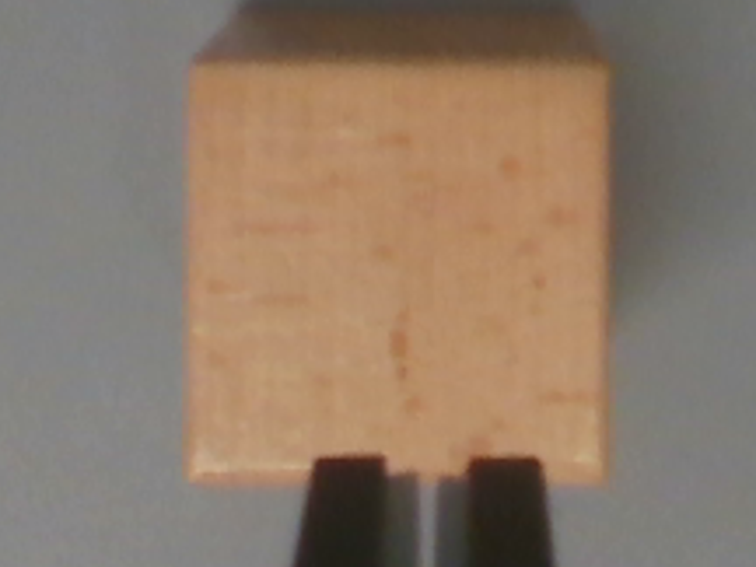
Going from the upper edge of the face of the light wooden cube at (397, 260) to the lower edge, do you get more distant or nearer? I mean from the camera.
More distant.

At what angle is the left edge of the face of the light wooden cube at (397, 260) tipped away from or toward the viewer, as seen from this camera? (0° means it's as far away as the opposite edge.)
1 deg away.

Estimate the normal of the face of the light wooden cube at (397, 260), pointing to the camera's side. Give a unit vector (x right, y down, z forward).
(-0.02, 0.23, -0.97)

